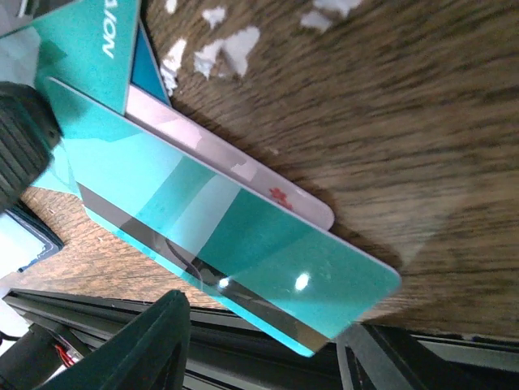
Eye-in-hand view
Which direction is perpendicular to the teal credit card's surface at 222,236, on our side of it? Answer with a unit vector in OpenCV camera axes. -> (-0.46, 0.58, -0.67)
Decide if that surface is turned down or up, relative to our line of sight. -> Down
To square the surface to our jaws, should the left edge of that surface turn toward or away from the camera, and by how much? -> Turn it 27° toward the camera
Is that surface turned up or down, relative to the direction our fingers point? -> Down
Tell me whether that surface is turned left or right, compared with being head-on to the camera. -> Left
